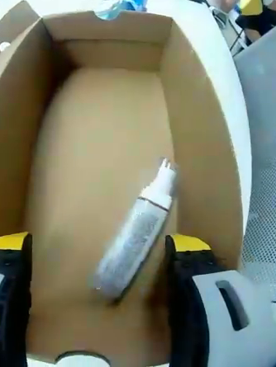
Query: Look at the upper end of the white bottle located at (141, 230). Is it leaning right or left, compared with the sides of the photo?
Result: Right.
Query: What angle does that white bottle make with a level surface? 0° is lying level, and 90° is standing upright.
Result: 0 deg.
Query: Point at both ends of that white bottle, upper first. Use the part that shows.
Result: (171, 160) and (104, 295)
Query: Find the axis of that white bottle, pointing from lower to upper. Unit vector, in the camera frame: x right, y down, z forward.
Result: x=0.40, y=-0.87, z=0.29
